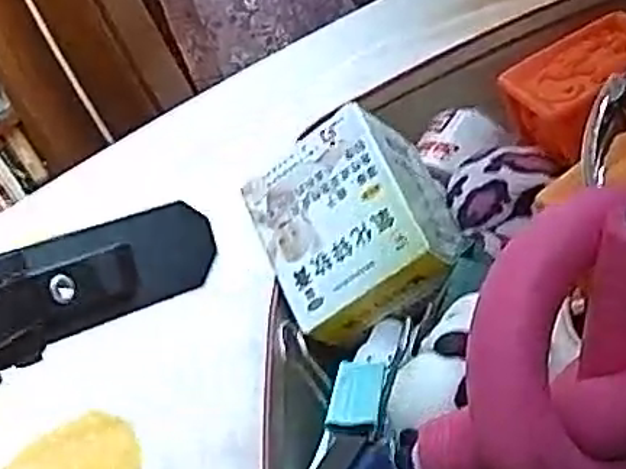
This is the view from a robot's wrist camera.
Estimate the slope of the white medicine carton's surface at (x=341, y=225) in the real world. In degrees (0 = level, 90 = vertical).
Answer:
45 degrees.
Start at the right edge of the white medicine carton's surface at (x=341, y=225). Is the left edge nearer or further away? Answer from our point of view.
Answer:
Further away.
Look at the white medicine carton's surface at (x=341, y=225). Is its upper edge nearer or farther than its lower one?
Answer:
Farther.
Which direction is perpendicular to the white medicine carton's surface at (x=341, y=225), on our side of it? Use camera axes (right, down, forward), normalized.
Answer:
[-0.50, -0.17, -0.85]
